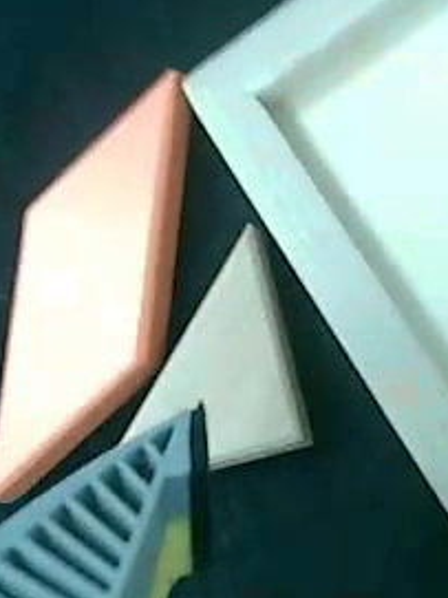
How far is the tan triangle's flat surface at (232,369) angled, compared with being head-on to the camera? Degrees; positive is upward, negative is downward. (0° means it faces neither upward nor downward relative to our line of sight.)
8
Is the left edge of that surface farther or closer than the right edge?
farther
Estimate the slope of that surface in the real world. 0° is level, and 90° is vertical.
3°
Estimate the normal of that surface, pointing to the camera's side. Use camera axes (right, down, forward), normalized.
x=-0.31, y=-0.20, z=-0.93
